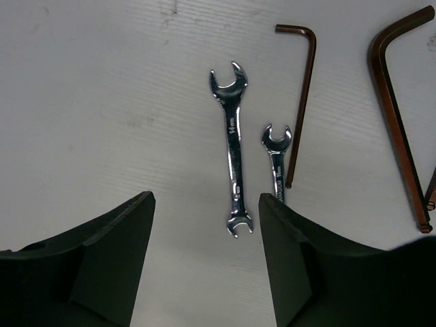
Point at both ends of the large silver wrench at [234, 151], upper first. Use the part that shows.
[225, 62] and [242, 237]
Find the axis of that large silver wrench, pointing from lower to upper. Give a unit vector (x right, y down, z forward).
x=-0.11, y=-0.95, z=-0.29
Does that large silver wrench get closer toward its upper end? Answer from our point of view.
yes
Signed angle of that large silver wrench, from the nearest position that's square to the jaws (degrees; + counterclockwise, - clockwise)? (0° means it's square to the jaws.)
8
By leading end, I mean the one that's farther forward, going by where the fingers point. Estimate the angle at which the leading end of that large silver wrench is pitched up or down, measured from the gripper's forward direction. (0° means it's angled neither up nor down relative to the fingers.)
57° up
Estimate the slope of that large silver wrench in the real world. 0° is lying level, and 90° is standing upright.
0°
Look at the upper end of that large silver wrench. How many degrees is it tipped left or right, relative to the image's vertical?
5° left
